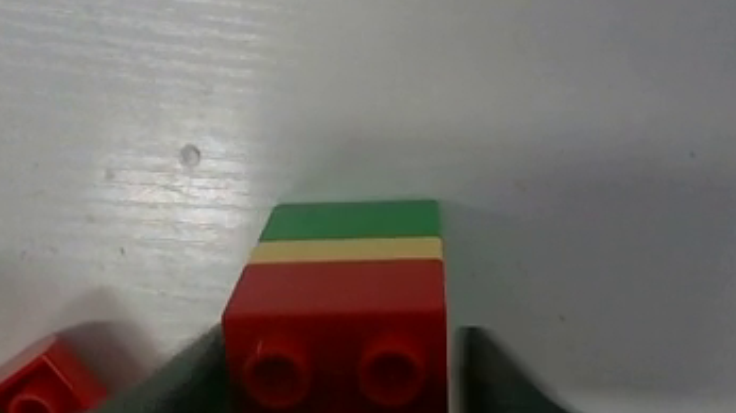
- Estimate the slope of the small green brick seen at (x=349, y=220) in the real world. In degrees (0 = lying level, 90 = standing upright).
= 1°.
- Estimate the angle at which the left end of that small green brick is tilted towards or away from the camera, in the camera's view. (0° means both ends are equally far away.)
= 5° away from the camera.
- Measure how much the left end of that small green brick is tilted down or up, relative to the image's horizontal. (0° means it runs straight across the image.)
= 3° down.
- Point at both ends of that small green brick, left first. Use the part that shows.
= (x=259, y=224) and (x=439, y=215)
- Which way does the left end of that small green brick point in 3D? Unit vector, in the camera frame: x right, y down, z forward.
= [-1.00, 0.05, 0.06]
